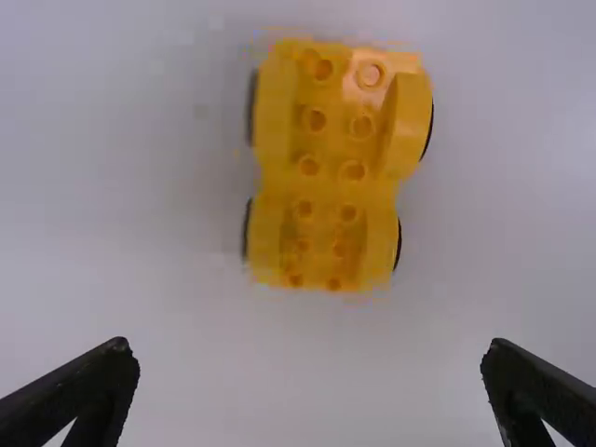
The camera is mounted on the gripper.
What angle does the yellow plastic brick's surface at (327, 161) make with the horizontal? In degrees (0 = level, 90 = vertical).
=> 3°
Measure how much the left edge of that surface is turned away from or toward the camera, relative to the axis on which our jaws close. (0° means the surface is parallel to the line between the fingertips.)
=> 2° toward
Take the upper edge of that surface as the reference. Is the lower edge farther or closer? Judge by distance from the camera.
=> farther
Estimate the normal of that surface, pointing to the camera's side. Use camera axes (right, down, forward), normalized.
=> (0.02, 0.39, -0.92)
